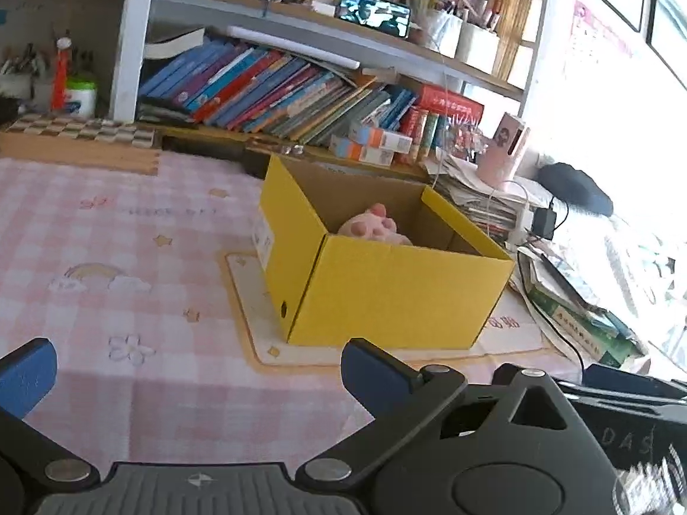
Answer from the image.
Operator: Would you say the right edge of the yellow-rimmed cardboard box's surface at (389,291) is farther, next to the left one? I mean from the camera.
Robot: yes
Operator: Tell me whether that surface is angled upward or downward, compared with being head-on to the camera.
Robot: downward
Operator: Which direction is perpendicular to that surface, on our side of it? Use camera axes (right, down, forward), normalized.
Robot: (0.33, 0.51, -0.79)
